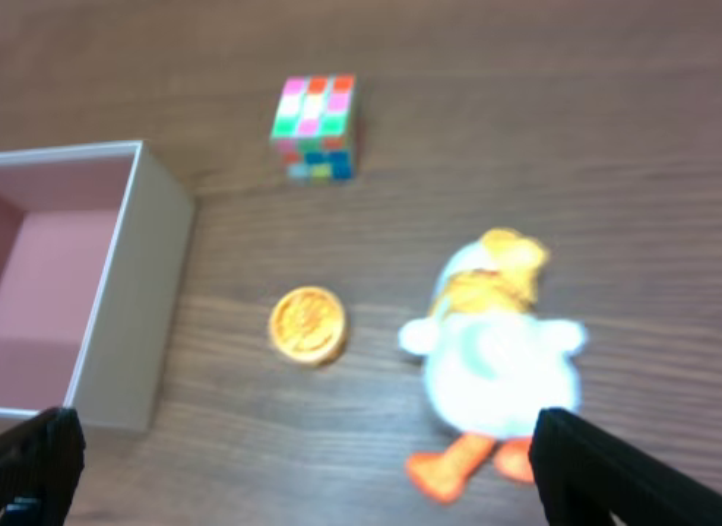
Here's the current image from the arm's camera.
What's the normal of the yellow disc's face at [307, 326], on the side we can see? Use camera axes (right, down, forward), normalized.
x=-0.12, y=-0.41, z=-0.91
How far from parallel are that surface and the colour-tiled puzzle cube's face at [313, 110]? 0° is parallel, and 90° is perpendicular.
1°
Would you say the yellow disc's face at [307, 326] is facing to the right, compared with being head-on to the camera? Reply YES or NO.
NO
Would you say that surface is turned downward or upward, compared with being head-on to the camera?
up
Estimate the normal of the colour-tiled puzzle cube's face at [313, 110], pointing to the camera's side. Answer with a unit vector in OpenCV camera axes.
x=-0.15, y=-0.39, z=-0.91
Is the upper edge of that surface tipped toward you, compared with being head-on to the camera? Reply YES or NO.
NO
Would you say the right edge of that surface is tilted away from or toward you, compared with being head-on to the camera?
toward
